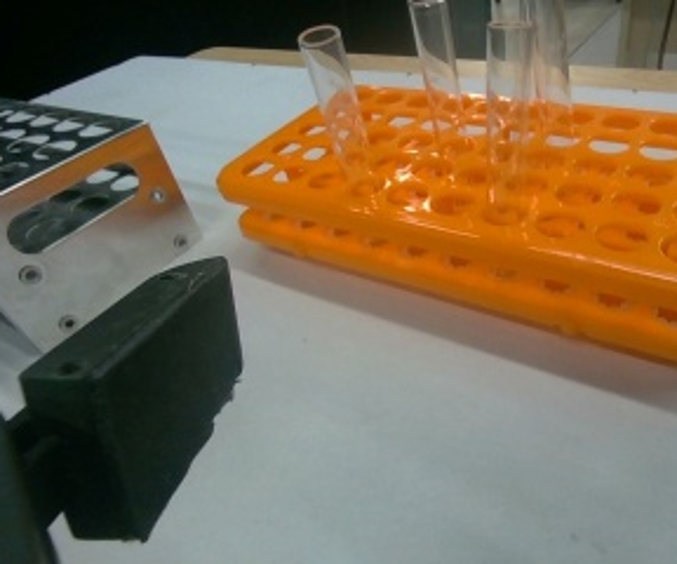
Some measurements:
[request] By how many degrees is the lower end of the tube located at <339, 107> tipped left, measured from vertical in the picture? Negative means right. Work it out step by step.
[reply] Ends: lower <359, 180>; upper <316, 26>
Result: -16
